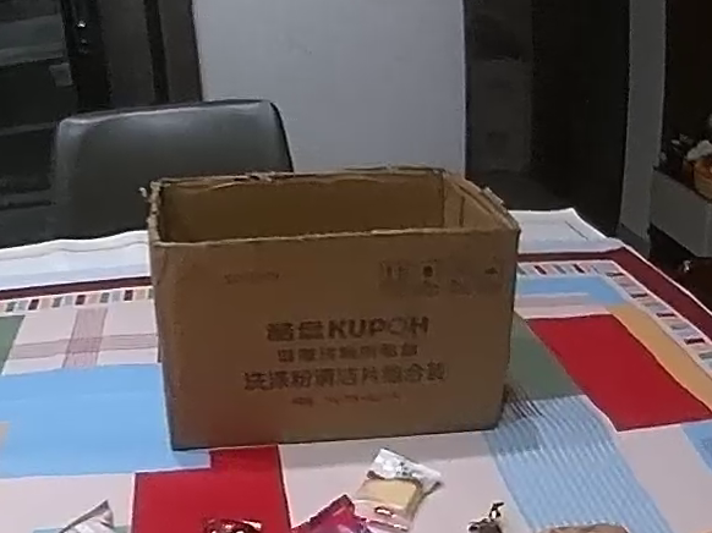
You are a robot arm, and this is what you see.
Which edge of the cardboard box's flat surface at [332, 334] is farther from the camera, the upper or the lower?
Lower

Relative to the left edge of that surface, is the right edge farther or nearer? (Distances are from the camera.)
Farther

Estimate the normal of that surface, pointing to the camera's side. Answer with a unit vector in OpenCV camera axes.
[0.19, 0.39, -0.90]

